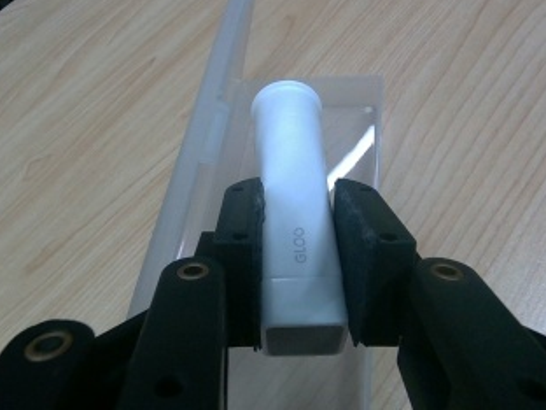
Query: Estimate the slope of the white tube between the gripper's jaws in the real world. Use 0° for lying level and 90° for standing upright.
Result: 5 deg
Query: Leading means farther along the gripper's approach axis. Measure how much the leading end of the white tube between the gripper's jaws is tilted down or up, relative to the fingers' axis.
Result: Up by 39 deg
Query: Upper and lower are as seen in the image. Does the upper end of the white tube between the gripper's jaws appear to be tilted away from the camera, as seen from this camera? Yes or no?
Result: Yes
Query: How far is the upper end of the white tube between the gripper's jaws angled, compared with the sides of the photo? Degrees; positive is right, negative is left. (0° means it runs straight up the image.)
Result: -4
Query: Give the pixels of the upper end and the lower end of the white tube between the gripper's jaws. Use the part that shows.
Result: [289, 80] and [306, 353]
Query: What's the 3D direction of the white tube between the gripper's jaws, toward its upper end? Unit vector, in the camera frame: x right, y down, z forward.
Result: x=-0.02, y=-0.84, z=0.54
